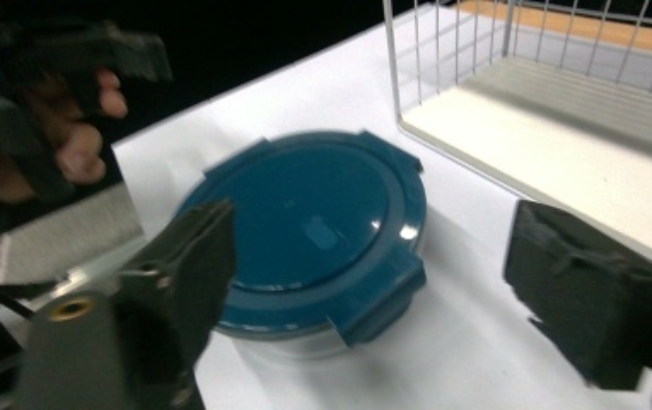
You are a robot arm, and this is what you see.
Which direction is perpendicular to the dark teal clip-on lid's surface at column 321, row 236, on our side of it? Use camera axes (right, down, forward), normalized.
x=-0.21, y=-0.68, z=-0.70
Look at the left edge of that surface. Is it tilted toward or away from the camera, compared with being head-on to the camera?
Away from the camera.
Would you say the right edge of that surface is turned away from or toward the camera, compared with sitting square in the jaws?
Toward the camera.
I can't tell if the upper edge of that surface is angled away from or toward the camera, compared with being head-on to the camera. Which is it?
Away from the camera.
